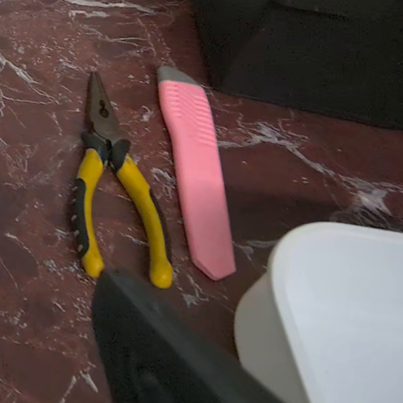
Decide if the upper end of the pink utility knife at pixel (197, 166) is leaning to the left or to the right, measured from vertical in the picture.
Left.
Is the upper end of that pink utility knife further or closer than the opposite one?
Further.
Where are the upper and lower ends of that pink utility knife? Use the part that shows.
(180, 64) and (216, 279)
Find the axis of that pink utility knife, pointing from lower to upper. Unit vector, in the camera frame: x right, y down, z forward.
[-0.06, -0.88, 0.46]
